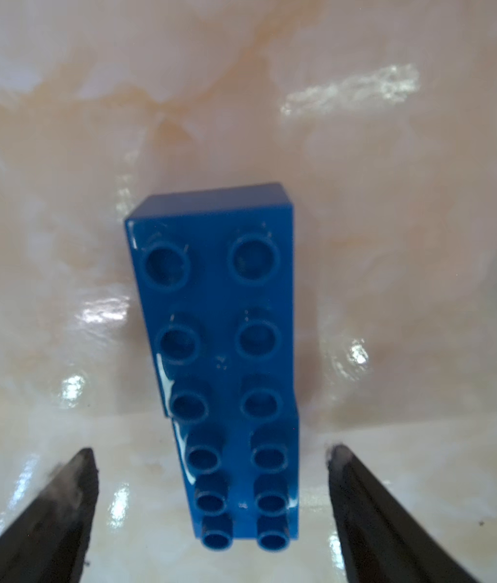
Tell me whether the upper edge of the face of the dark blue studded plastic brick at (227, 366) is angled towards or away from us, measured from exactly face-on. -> towards us
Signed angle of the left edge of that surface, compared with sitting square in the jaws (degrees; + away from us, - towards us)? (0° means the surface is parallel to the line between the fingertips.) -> 3
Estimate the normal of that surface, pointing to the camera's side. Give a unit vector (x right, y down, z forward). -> (0.06, 0.43, -0.90)
